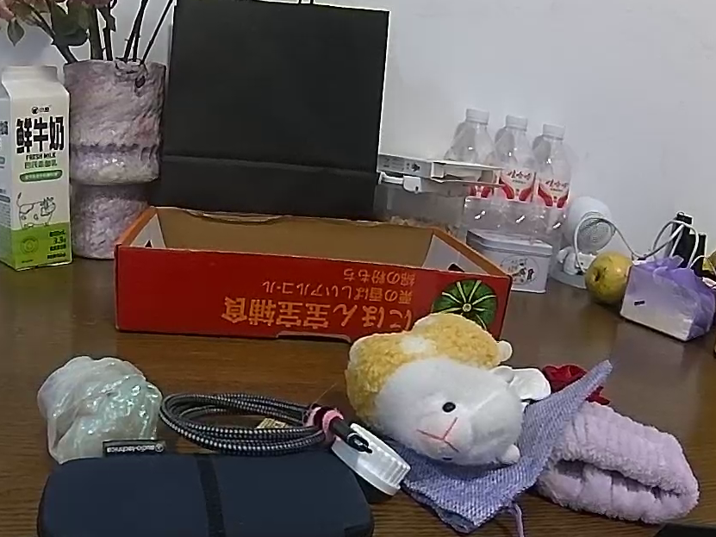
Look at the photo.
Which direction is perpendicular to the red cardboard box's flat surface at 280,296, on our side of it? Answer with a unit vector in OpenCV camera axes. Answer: [0.17, 0.27, -0.95]
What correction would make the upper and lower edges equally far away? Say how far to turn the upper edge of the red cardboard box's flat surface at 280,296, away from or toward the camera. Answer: Turn it 18° away from the camera
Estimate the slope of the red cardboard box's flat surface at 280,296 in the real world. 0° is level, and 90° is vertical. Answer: 88°
